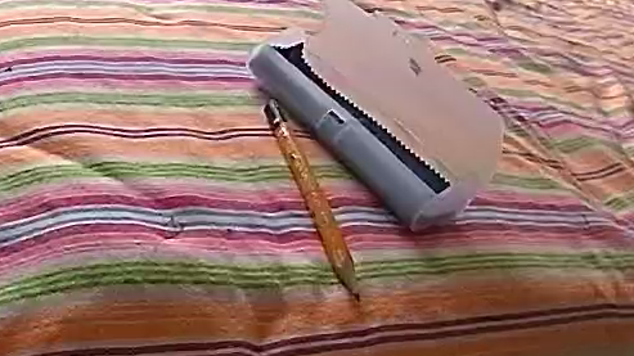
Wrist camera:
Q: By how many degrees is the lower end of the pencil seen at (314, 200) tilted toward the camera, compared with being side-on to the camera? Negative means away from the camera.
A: 46
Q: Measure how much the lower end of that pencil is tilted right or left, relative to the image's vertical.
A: 25 degrees right.
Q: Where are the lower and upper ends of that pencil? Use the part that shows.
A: (357, 301) and (266, 102)
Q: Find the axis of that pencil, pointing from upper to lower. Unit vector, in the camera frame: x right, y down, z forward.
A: (0.33, 0.60, -0.73)
